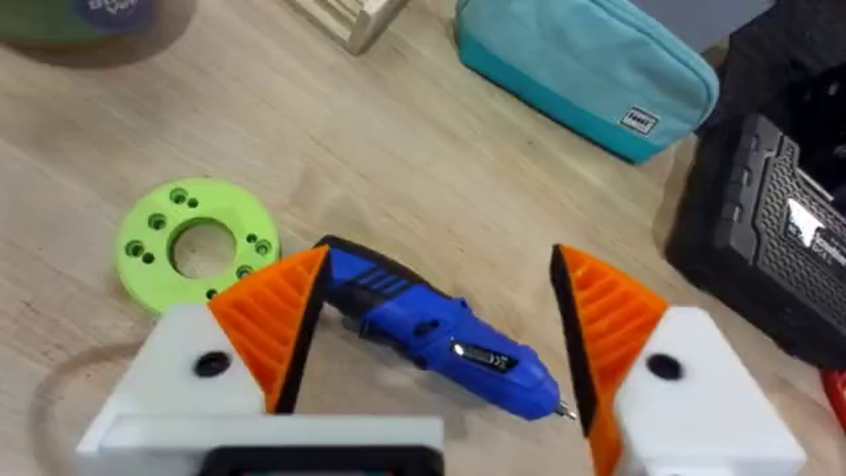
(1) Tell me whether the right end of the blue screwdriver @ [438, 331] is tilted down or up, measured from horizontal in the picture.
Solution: Down
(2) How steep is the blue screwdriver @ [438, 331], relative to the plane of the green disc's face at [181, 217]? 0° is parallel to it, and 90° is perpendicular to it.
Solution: 6 degrees
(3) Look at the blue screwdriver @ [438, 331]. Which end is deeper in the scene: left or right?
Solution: Right
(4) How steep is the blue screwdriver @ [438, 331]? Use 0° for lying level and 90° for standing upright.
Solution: 6 degrees
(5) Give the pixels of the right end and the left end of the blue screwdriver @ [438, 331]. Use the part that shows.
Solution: [574, 420] and [313, 250]
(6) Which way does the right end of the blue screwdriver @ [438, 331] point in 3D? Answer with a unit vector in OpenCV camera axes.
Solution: (0.83, 0.55, 0.10)
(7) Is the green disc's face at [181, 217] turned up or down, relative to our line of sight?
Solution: Up
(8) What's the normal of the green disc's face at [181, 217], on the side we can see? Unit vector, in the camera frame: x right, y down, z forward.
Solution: (0.36, -0.19, -0.91)
